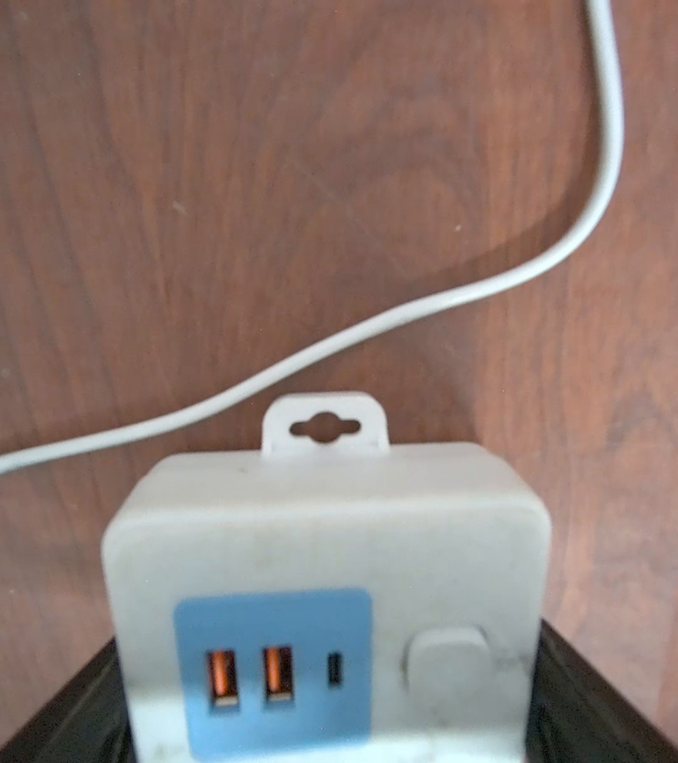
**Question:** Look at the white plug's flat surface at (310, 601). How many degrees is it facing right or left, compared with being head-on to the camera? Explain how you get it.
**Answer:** Normal (right, down, forward): (0.06, 0.13, -0.99)
Result: 0°.

